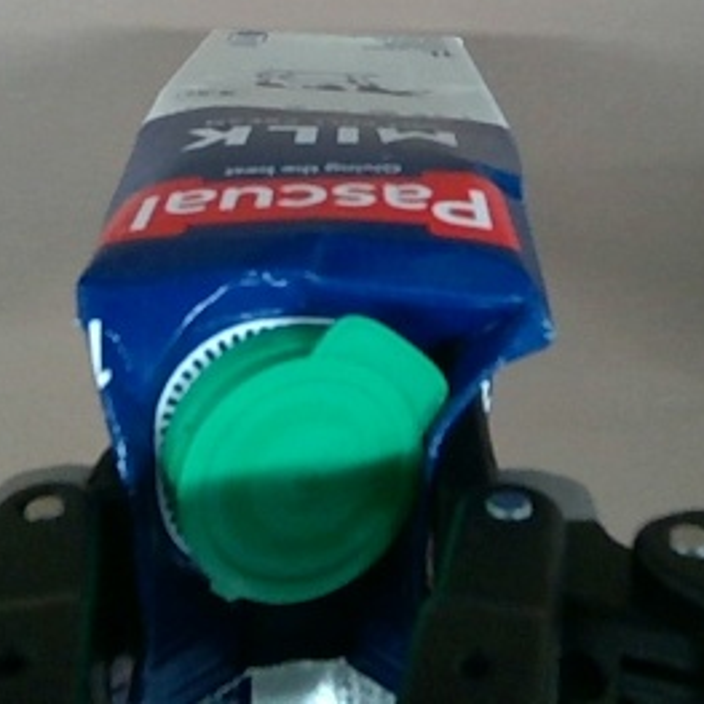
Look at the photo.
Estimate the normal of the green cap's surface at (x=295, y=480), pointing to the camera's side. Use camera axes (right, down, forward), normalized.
[0.10, 0.31, -0.94]
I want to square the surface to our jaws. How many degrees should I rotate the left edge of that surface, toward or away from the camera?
turn it 7° away from the camera
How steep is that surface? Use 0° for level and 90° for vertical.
7°
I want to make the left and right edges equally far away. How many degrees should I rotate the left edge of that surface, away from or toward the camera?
turn it 3° away from the camera
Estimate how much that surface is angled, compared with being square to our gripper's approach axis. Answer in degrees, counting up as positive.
1
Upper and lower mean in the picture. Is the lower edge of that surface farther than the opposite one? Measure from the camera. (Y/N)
Y
